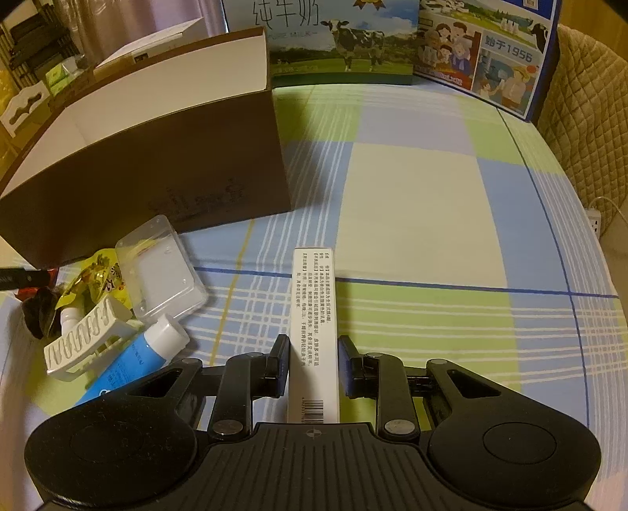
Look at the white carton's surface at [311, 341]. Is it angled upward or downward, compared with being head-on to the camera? upward
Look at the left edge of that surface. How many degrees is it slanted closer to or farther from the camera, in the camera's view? 2 degrees farther from the camera
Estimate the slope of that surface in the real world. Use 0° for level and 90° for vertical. 5 degrees
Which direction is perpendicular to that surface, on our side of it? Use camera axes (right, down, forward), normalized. (-0.03, -0.60, -0.80)
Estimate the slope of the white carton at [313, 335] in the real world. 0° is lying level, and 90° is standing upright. 4 degrees
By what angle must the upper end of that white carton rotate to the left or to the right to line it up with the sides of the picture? turn it 1 degree to the right
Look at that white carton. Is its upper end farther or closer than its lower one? farther
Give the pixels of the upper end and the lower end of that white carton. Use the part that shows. [311, 247] and [315, 423]
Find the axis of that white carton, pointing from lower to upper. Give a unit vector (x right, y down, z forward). (-0.02, -0.80, 0.61)
